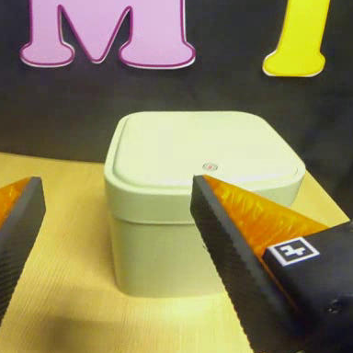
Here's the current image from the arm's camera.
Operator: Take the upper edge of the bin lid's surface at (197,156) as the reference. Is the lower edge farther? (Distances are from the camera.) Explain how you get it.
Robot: Normal (right, down, forward): [0.06, -0.80, -0.60]
Result: no
